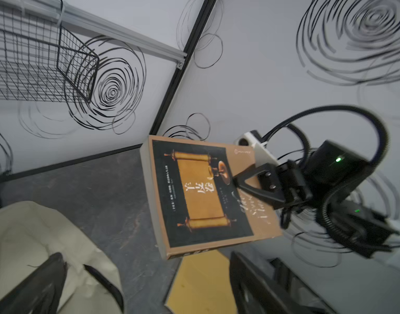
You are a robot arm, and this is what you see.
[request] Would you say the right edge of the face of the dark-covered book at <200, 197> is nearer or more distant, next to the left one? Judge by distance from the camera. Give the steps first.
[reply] Normal (right, down, forward): x=0.56, y=-0.47, z=-0.68
Result: More distant
